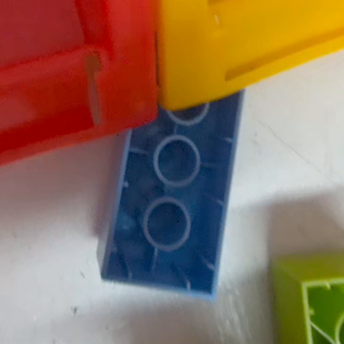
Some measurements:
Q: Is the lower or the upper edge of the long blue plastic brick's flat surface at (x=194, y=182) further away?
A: the lower edge
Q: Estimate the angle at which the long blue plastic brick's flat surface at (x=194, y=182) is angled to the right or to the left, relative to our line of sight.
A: to the right by 15 deg
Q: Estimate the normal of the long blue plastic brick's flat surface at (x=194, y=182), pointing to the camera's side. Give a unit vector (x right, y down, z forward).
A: x=0.21, y=0.14, z=-0.97
